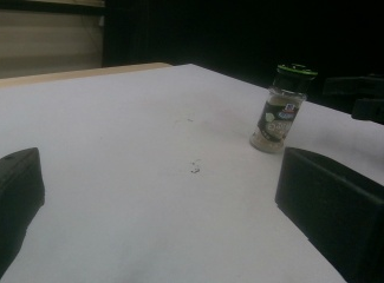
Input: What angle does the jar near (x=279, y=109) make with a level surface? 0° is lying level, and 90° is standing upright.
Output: 85°
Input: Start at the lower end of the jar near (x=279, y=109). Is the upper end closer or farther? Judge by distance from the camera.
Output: closer
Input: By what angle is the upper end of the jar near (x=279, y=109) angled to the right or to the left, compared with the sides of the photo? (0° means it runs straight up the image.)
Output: to the right by 23°
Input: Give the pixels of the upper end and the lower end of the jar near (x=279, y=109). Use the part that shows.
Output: (x=298, y=64) and (x=262, y=151)
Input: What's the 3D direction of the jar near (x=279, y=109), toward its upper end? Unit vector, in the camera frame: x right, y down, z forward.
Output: [0.25, -0.89, -0.37]
